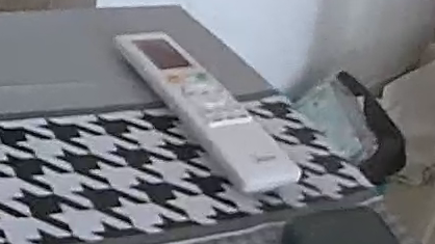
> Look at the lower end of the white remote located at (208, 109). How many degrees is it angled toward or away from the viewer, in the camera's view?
toward the viewer by 44 degrees
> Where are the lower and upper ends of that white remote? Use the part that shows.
(284, 196) and (125, 26)
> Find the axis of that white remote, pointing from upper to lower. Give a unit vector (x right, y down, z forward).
(0.54, 0.53, -0.66)
